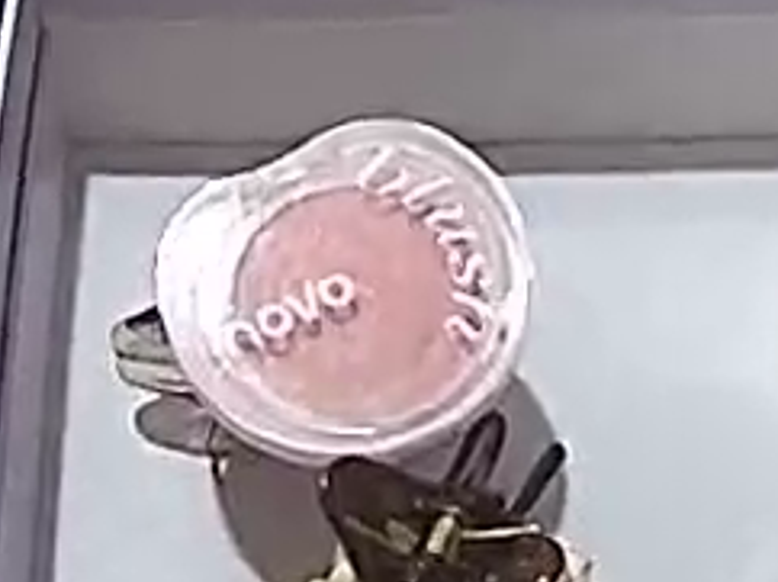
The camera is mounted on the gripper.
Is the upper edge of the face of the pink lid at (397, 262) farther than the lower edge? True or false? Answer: True.
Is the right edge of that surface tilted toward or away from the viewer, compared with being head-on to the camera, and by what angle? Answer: Away by 1 deg.
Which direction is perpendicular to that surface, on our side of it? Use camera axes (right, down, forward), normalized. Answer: (0.01, -0.31, -0.95)
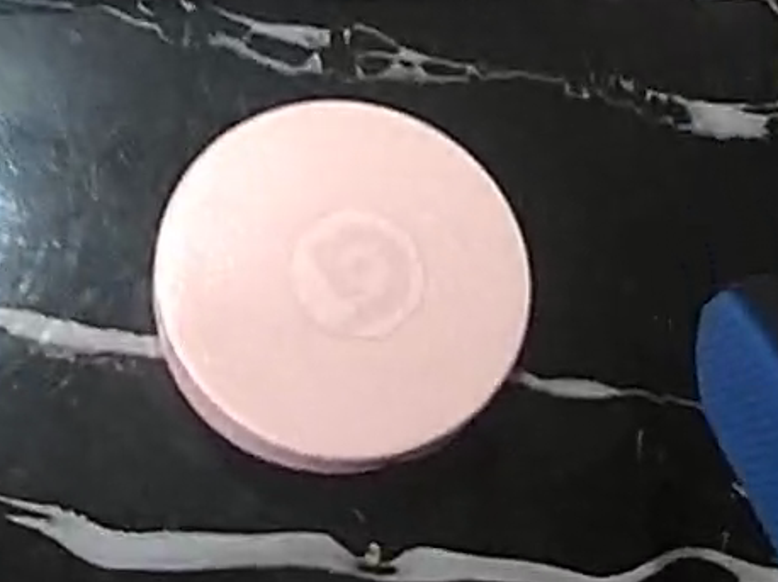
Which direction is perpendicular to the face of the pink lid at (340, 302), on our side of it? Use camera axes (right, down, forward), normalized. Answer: (0.24, -0.25, -0.94)
